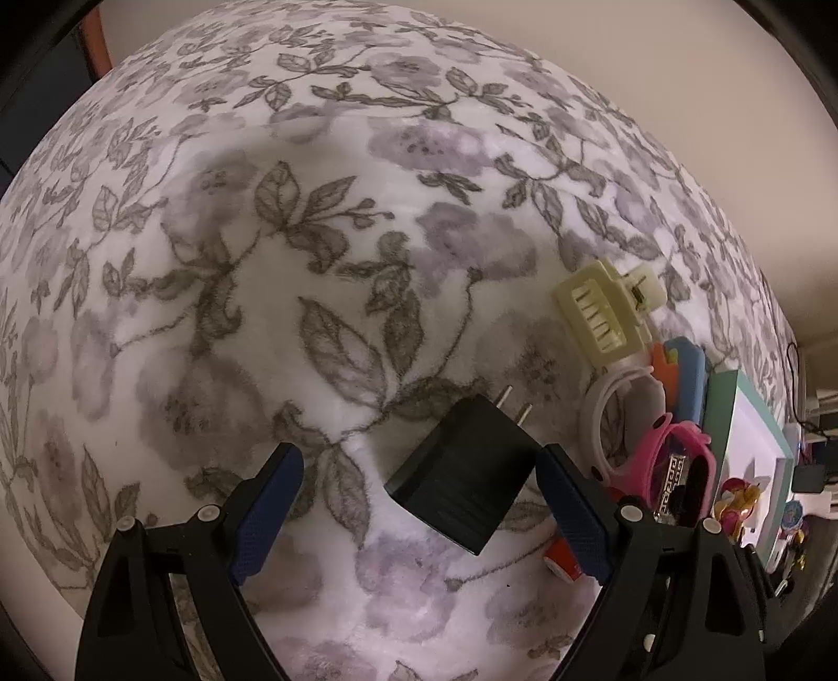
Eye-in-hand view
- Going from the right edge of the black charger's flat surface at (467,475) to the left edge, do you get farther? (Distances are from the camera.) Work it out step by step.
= Normal (right, down, forward): x=0.21, y=-0.28, z=-0.94
Result: no
